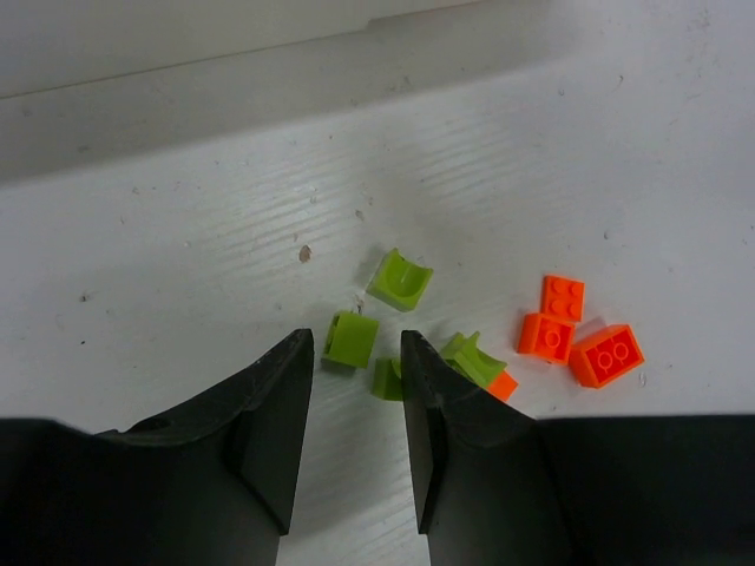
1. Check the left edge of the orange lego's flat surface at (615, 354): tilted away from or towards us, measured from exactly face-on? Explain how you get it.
Normal (right, down, forward): [0.20, -0.12, -0.97]
Result: towards
